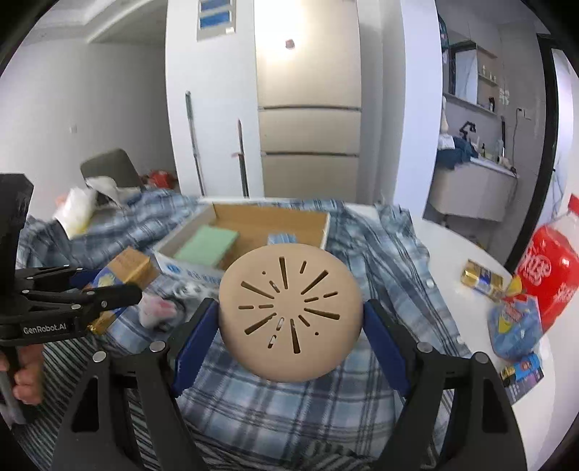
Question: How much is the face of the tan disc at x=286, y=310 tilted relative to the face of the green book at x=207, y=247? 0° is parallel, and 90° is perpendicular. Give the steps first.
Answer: Normal (right, down, forward): x=-0.04, y=-0.61, z=-0.79
Other normal: x=0.03, y=-0.80, z=-0.60
Result: 16 degrees

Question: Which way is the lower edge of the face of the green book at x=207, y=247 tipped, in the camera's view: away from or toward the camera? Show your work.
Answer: Normal (right, down, forward): x=0.03, y=-0.80, z=-0.60
Result: toward

